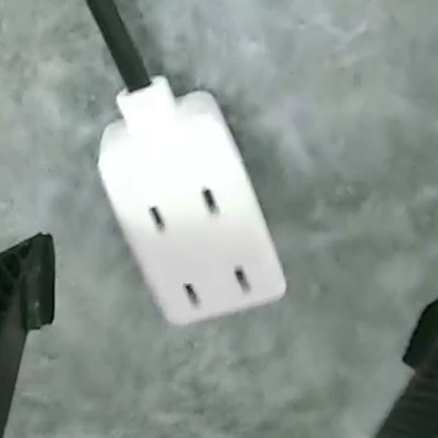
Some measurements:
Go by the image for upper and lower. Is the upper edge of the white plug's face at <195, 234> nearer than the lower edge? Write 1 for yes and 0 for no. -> 1
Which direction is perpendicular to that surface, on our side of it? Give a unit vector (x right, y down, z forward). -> (0.14, 0.55, -0.83)
